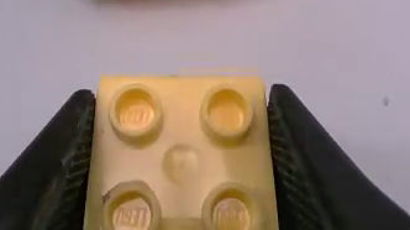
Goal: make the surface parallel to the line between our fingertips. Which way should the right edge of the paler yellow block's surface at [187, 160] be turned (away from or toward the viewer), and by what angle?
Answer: turn it 2° toward the viewer
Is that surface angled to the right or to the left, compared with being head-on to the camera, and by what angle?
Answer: 2° right
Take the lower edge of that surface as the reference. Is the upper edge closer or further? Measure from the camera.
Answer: further
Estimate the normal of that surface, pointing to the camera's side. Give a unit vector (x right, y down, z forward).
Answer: (0.06, -0.27, -0.96)
